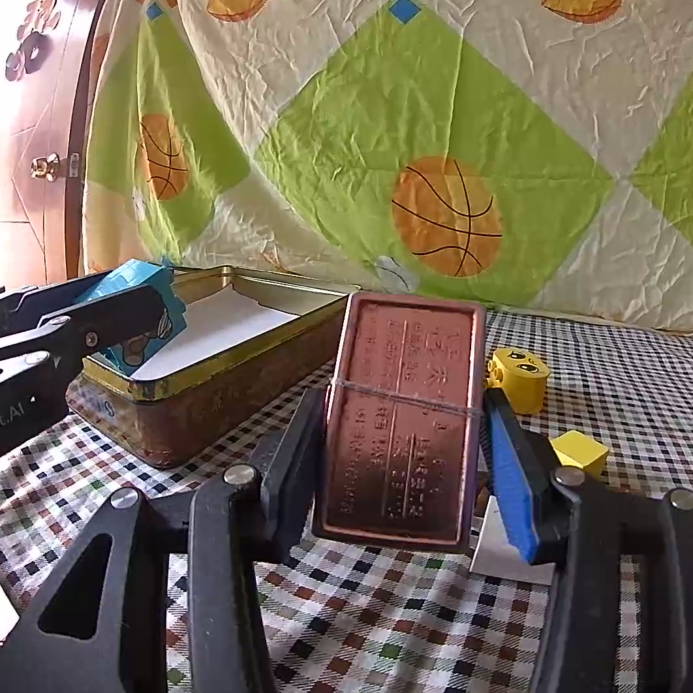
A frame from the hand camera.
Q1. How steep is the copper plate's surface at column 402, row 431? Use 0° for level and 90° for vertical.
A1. 49°

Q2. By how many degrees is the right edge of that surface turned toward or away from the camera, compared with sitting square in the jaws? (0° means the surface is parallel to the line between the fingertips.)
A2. 1° toward

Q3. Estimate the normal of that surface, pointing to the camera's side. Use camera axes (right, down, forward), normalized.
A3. x=-0.14, y=-0.34, z=-0.93

